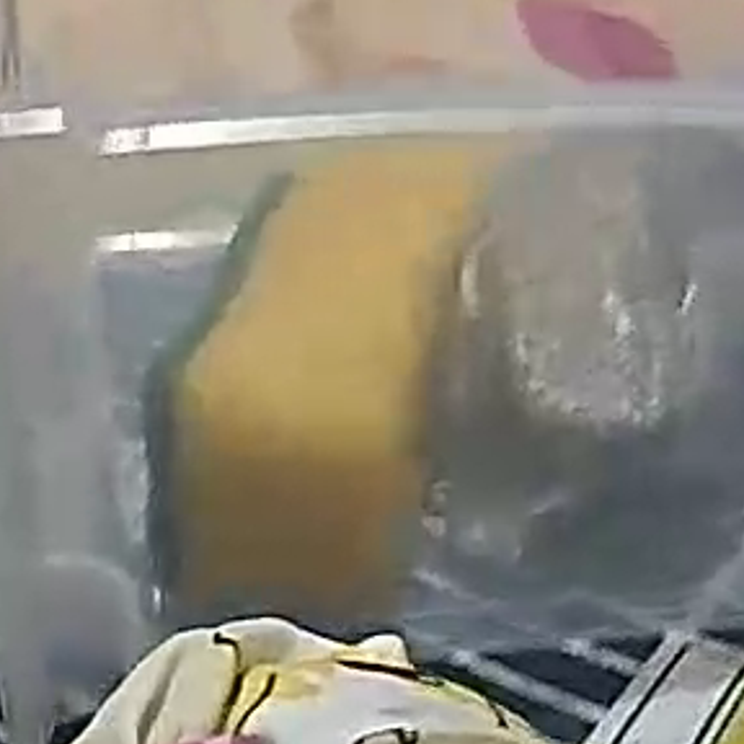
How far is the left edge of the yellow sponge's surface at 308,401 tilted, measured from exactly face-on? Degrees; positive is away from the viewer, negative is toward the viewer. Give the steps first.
Normal (right, down, forward): (0.22, 0.50, -0.84)
Result: -13
